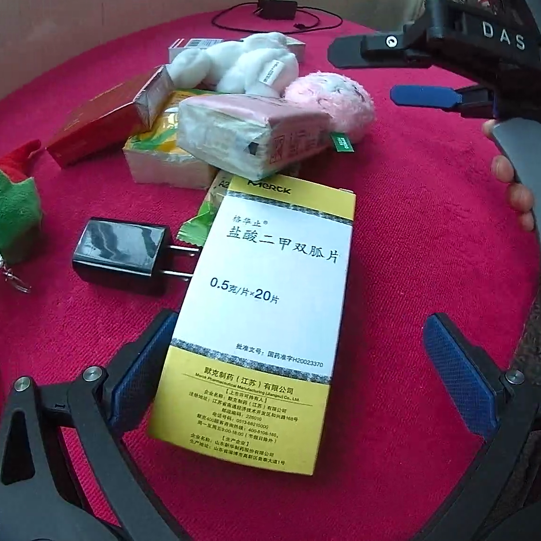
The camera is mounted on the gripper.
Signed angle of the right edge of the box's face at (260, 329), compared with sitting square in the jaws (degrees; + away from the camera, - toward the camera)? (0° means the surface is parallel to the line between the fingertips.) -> 9
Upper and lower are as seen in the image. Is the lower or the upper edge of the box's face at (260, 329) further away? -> upper
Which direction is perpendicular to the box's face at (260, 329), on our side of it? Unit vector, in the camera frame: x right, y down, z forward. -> x=0.07, y=-0.40, z=-0.91
